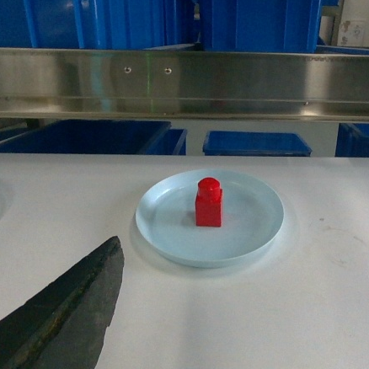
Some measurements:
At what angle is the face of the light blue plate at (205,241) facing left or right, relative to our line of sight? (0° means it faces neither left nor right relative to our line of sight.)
1 degree left
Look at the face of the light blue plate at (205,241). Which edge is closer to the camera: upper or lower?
lower
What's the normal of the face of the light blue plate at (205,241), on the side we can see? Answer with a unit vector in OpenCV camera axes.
[-0.04, -0.82, -0.57]
